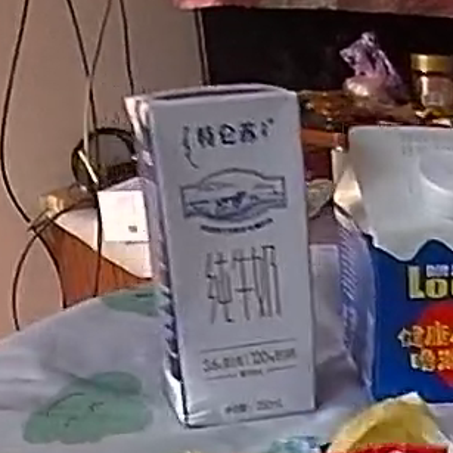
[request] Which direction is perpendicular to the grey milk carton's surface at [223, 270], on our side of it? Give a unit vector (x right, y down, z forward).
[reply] x=0.26, y=0.20, z=-0.95
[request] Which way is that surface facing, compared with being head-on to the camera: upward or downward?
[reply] Down.
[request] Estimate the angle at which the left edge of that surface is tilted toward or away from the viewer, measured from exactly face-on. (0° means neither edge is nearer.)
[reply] 15° toward.
